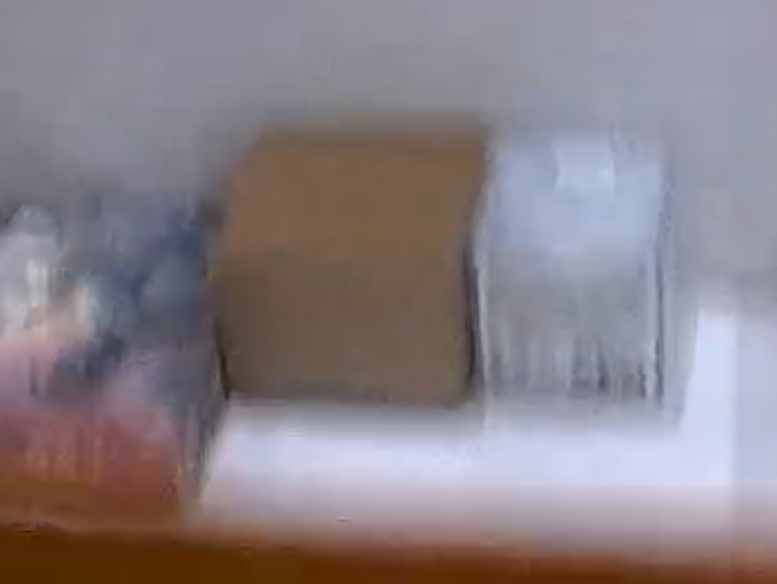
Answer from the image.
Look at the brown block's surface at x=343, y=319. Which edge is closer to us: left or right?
The right edge.

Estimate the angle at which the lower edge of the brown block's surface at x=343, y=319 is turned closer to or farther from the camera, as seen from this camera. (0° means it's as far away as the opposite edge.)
34 deg farther from the camera.

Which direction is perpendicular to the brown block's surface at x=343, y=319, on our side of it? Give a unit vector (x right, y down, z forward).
[-0.19, 0.54, -0.82]

